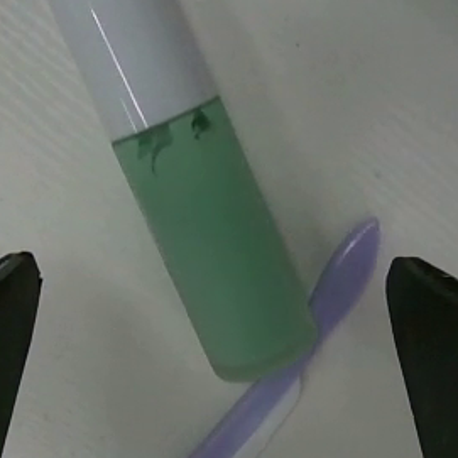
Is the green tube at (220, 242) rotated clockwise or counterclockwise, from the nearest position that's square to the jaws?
Counterclockwise.
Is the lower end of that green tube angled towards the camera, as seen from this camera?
Nope.
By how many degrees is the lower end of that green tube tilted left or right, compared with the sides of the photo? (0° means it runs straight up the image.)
23° right.
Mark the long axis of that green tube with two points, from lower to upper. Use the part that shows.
(274, 370) and (167, 119)
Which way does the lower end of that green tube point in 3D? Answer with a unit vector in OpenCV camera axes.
(0.37, 0.89, 0.25)
